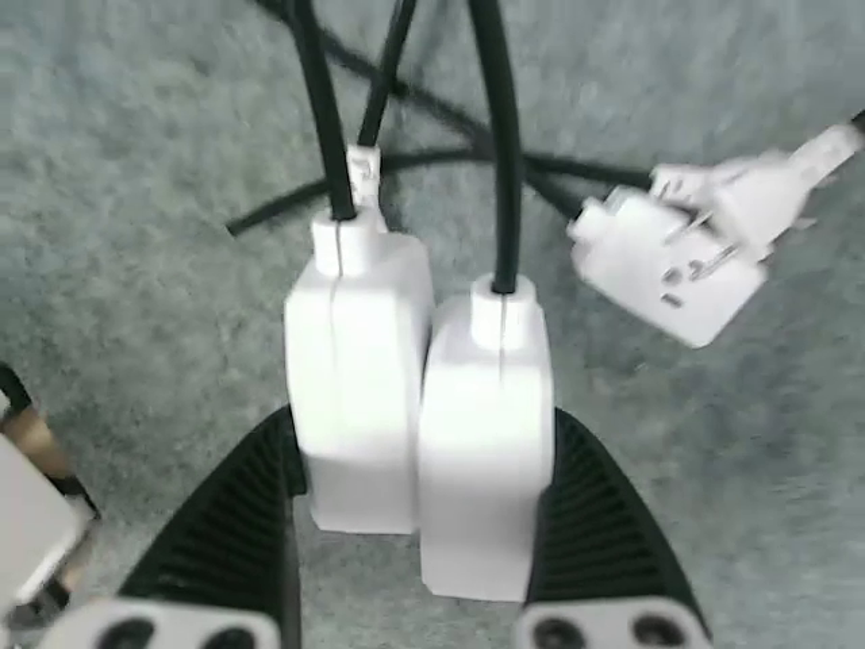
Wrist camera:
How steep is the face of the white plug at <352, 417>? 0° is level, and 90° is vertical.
4 degrees

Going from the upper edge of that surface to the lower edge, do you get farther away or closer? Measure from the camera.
farther away

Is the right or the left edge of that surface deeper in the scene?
left

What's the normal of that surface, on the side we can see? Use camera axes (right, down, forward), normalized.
x=-0.08, y=0.39, z=-0.92

